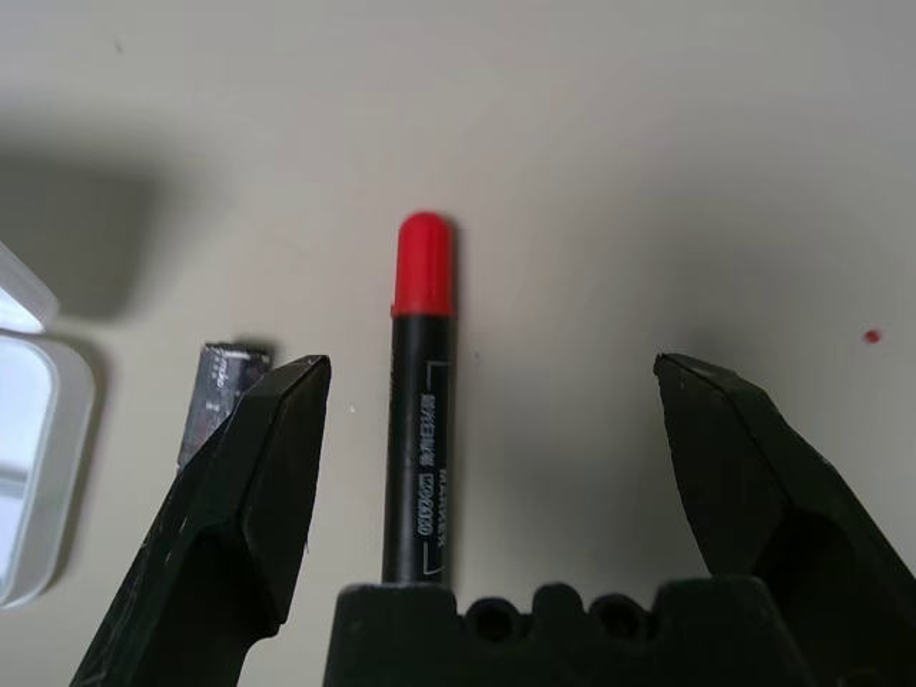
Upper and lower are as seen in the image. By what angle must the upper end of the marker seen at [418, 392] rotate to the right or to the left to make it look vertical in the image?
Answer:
Turn it left by 1 degree.
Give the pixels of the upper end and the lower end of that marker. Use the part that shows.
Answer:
[422, 212] and [414, 581]
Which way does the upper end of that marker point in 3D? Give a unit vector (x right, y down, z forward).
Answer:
x=0.01, y=-0.99, z=0.13
